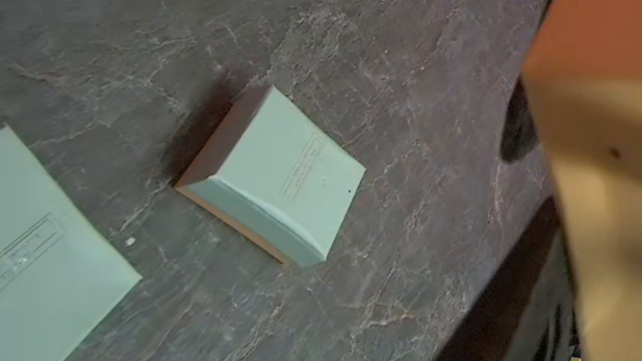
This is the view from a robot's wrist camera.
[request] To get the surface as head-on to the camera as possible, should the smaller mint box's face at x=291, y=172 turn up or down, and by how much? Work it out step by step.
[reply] Normal (right, down, forward): [0.69, -0.12, -0.72]
Result: turn it down by 10 degrees
